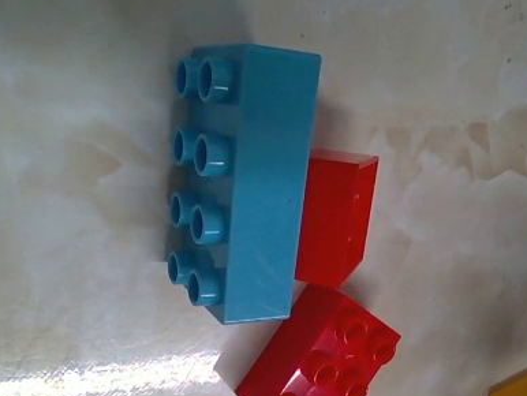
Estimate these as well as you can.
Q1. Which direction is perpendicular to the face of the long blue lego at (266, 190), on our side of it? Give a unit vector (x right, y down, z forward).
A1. [0.42, 0.19, -0.88]

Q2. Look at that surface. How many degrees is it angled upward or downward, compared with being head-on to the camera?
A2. Downward by 12°.

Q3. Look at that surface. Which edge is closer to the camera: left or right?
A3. The left edge.

